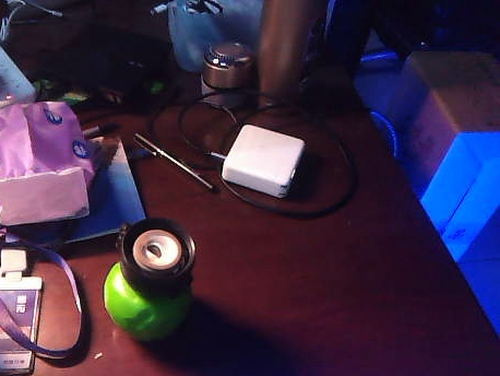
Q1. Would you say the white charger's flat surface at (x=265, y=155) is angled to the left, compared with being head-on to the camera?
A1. No

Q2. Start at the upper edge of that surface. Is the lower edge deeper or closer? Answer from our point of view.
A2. Closer

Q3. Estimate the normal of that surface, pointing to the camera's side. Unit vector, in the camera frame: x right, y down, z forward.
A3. (0.12, -0.68, -0.72)

